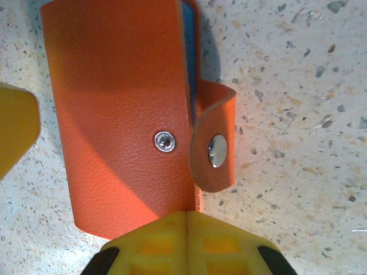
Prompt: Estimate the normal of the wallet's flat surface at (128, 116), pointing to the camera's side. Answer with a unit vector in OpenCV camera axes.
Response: (-0.35, 0.26, -0.90)

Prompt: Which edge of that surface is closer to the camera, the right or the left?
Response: Right.

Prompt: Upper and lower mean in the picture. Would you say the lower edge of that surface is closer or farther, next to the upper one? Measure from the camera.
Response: Farther.

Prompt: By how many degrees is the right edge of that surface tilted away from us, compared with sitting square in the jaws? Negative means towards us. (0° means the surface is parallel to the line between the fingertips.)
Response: -20

